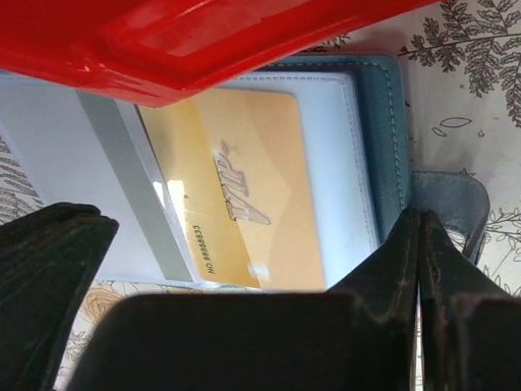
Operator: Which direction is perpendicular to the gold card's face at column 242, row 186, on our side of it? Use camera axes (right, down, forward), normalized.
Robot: [-0.47, 0.57, -0.68]
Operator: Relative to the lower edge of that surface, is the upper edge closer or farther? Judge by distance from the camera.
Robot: closer
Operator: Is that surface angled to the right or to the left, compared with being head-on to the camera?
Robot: to the left
